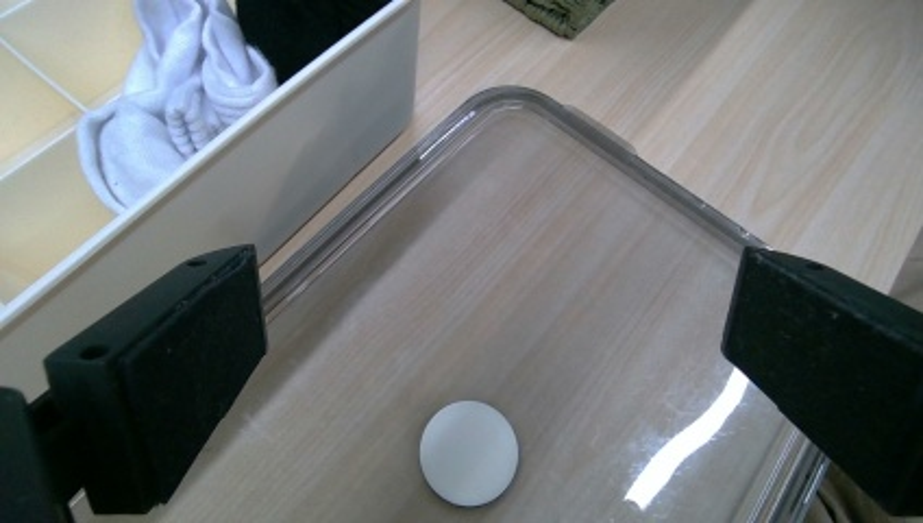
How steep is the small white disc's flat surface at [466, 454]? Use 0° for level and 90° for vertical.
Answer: 2 degrees.
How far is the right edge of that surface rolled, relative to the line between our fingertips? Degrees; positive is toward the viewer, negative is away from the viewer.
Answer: -1
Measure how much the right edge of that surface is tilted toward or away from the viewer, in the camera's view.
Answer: 2 degrees away from the viewer.
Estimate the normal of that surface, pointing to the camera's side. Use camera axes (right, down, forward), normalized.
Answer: x=0.03, y=-0.37, z=-0.93
